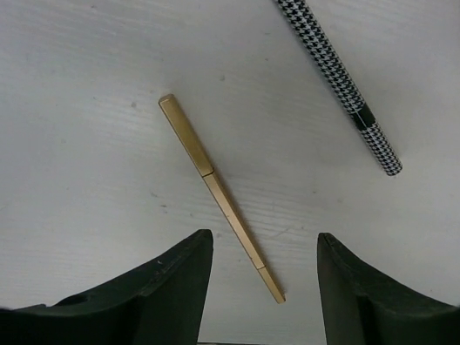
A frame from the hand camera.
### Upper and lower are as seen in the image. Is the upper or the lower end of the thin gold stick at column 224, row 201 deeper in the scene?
Lower.

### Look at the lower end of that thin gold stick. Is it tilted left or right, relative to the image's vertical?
Right.

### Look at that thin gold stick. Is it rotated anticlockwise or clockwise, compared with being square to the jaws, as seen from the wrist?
Anticlockwise.

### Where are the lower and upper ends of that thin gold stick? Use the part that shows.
column 283, row 302 and column 164, row 96

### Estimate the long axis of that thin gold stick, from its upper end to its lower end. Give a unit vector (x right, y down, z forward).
[0.40, 0.77, 0.51]

